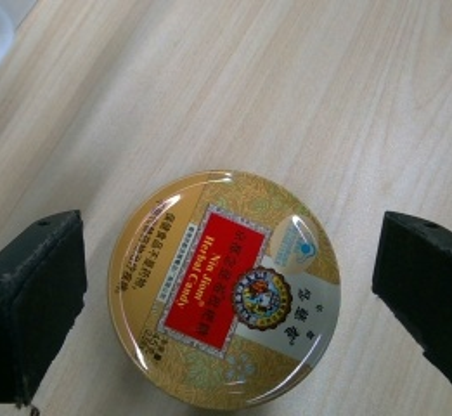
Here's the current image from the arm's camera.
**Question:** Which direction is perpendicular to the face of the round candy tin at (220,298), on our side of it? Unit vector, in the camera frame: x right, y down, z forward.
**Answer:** x=0.15, y=-0.22, z=-0.96

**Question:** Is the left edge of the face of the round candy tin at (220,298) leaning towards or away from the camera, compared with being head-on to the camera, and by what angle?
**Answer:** towards the camera by 8 degrees

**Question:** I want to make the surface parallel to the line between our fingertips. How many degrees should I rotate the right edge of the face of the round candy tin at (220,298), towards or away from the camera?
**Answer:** turn it towards the camera by 5 degrees

